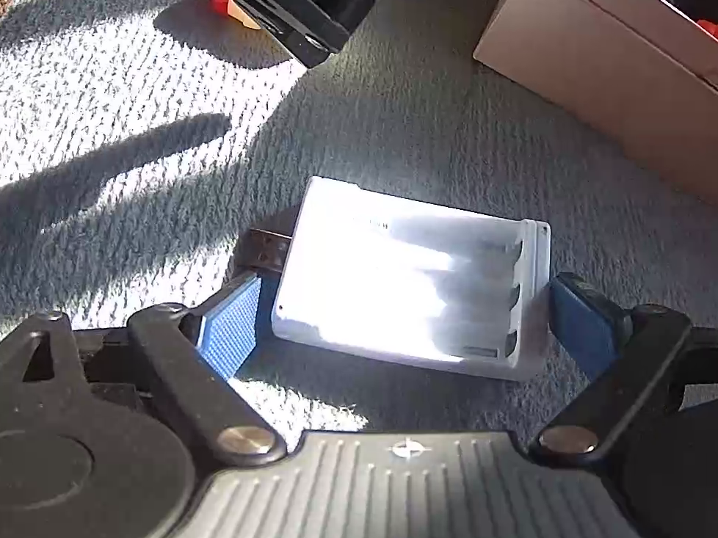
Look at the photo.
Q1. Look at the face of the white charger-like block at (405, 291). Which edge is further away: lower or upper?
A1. The upper edge.

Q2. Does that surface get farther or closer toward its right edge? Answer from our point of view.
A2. Farther.

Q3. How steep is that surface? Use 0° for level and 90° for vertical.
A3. 10 deg.

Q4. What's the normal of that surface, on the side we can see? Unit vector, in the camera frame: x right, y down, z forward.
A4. [0.08, -0.37, -0.93]

